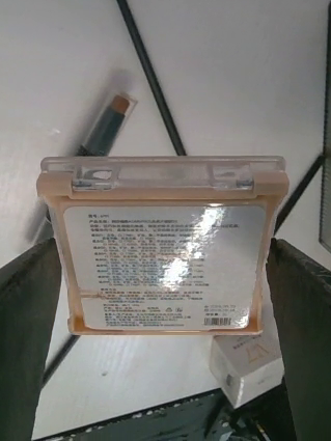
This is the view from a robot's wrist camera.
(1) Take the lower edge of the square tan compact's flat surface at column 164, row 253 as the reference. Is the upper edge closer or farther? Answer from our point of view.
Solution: Closer
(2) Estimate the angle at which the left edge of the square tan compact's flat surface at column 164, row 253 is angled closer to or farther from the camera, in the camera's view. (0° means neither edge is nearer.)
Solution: Closer to the camera by 1°
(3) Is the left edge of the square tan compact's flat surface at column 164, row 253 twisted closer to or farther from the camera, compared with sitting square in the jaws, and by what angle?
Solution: Closer to the camera by 1°
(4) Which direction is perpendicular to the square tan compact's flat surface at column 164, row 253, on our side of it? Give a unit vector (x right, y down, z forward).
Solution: (0.01, 0.66, -0.75)
